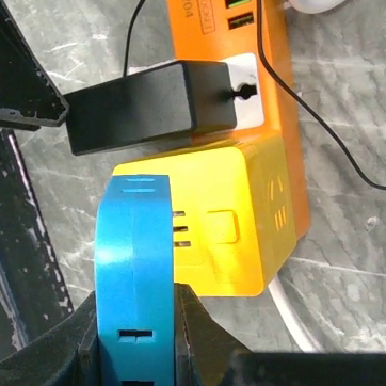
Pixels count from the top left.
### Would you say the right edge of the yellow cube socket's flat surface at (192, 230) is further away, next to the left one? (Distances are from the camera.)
no

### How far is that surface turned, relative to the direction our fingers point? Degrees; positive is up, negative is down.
32

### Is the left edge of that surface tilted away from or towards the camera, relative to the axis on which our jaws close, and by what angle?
away by 27 degrees

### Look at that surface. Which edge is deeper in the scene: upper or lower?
lower

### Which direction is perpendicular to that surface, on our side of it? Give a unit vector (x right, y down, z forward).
[-0.40, 0.20, -0.90]

